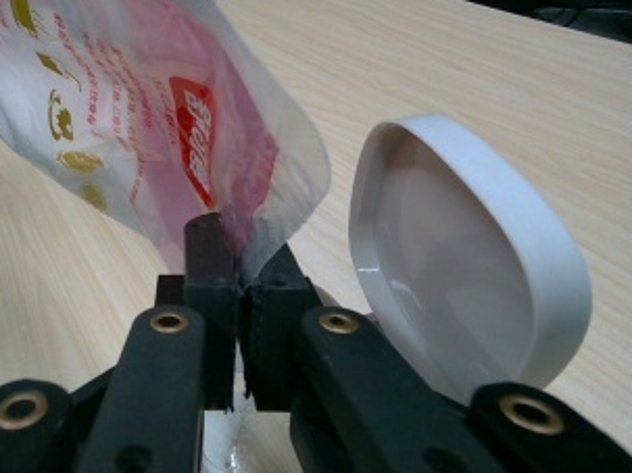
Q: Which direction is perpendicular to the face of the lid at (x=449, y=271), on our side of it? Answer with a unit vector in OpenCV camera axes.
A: [-0.93, 0.19, -0.30]
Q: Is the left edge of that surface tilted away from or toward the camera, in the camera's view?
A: away from the camera
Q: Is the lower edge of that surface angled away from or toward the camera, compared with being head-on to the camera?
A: away from the camera
